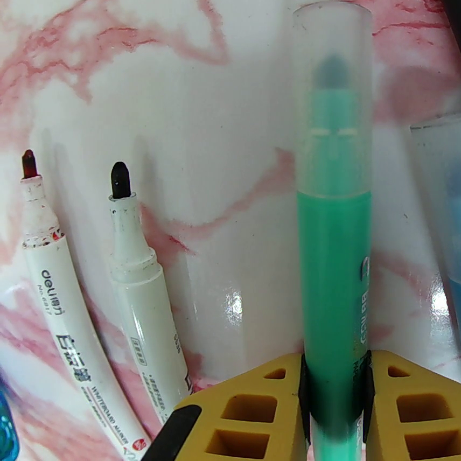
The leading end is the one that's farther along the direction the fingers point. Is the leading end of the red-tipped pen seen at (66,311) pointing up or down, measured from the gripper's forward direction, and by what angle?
74 deg up

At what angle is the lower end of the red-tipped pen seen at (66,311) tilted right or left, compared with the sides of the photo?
20 deg right

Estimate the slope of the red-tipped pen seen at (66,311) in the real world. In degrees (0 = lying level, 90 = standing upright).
2 deg

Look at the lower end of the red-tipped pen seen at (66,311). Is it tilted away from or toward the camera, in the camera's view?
Away

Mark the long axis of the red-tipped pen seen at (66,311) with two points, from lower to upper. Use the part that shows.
(142,457) and (28,150)

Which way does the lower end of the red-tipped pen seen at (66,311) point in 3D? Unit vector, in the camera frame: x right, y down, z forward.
(0.14, 0.95, 0.28)

